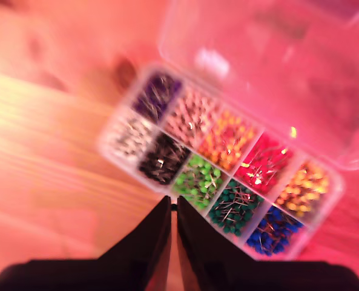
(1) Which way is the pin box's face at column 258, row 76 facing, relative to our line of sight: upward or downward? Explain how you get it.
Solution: Normal (right, down, forward): (-0.04, -0.10, -0.99)
Result: upward
